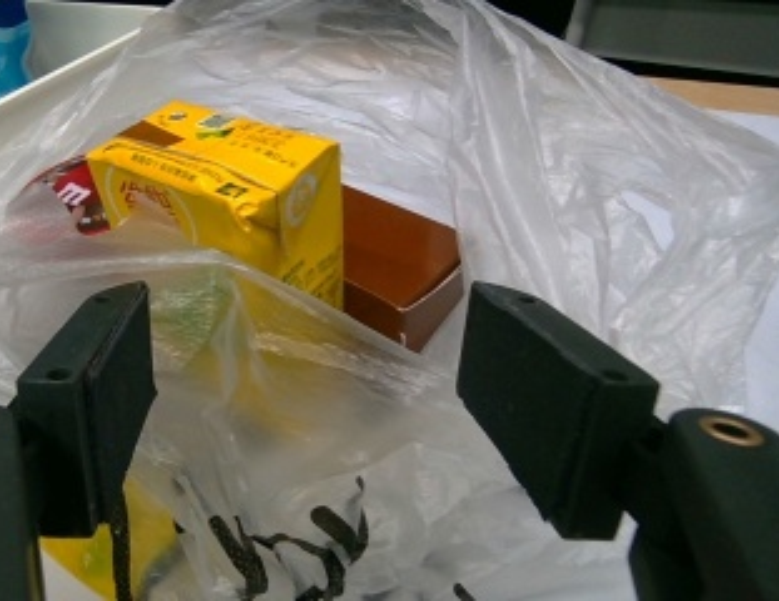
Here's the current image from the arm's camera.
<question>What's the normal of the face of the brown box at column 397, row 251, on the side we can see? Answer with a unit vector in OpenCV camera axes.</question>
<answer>x=0.07, y=-0.70, z=-0.71</answer>
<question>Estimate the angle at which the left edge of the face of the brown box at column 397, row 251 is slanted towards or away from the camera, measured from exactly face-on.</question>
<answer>6° towards the camera</answer>
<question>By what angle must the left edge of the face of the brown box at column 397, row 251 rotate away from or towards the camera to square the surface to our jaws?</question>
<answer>turn it 6° towards the camera</answer>
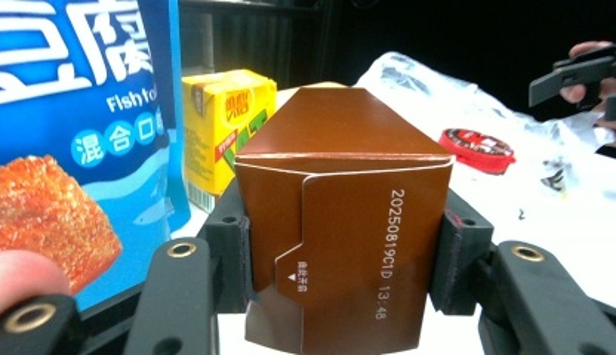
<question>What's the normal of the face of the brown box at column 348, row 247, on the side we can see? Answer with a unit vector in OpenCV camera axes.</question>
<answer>x=0.02, y=0.37, z=-0.93</answer>
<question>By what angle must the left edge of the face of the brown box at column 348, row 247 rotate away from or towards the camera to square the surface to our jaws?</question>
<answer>0°</answer>
